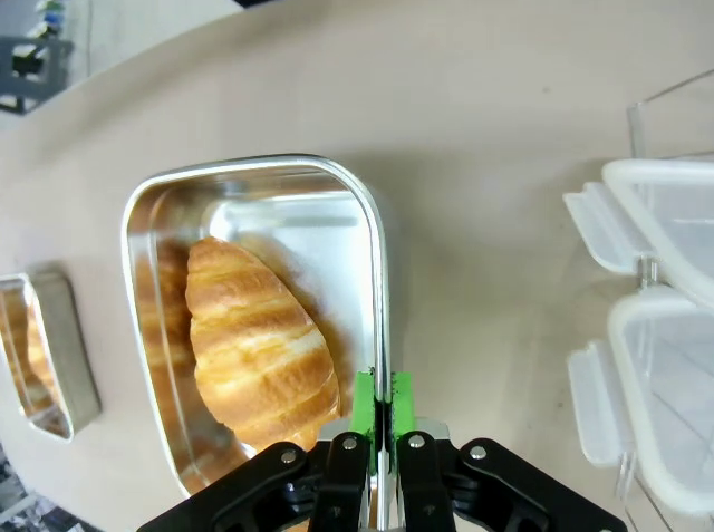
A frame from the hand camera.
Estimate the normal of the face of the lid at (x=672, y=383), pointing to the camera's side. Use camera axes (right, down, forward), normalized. (-0.26, 0.16, -0.95)
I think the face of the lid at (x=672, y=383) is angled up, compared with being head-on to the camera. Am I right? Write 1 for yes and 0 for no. 0
